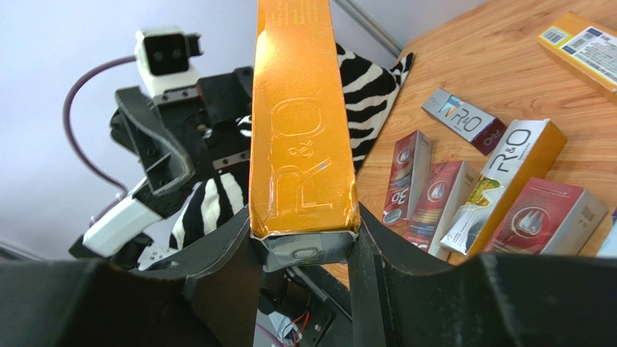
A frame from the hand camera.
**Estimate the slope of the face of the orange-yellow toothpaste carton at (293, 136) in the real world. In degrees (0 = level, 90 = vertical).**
56 deg

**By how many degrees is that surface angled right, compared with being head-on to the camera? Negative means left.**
-6

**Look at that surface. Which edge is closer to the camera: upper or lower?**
lower

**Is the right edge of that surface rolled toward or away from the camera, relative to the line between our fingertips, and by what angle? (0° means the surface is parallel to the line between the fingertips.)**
toward by 2 deg

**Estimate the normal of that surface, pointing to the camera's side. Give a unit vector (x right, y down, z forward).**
(-0.04, -0.45, -0.89)

